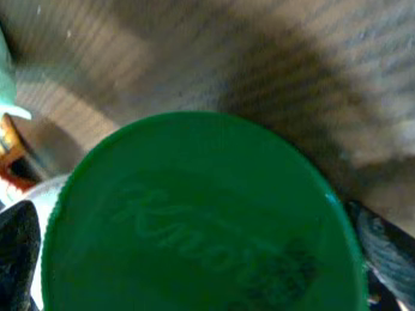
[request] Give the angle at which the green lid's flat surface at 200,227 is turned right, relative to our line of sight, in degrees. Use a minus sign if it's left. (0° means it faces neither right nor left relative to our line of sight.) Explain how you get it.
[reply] Normal (right, down, forward): [0.05, -0.32, -0.95]
Result: 2
